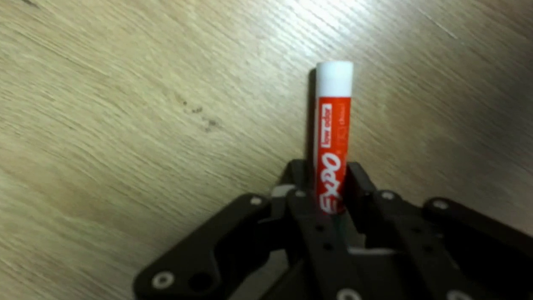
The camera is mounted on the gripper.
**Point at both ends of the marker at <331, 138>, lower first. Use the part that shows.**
<326, 213> and <337, 61>

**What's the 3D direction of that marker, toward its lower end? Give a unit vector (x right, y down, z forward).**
[-0.04, 0.99, 0.13]

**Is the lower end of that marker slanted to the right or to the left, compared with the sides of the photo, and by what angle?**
To the left by 4 degrees

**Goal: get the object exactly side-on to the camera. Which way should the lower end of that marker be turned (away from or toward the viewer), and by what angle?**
Turn it toward the viewer by 5 degrees

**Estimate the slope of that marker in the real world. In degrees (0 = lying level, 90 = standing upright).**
1 degree

